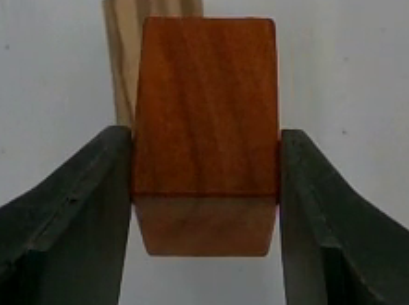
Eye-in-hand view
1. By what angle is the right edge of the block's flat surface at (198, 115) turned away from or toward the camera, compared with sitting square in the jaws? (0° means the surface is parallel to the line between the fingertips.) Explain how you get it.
Normal (right, down, forward): [0.04, -0.37, -0.93]
Line between the fingertips: [1.00, 0.01, -0.05]
Result: away from the camera by 4 degrees
